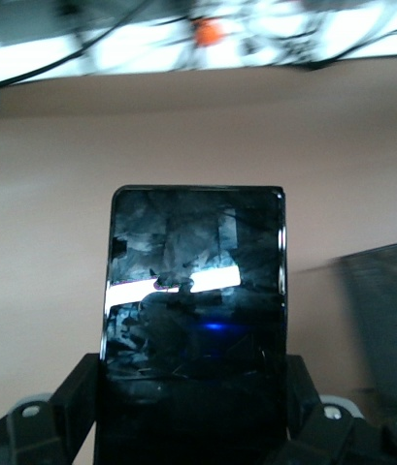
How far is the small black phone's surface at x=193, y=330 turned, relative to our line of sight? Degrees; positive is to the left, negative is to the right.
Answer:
6
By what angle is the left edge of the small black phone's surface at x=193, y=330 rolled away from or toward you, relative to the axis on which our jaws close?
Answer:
Away from me by 3°
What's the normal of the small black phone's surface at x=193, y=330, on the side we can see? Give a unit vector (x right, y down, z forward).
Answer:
(-0.10, -0.18, -0.98)
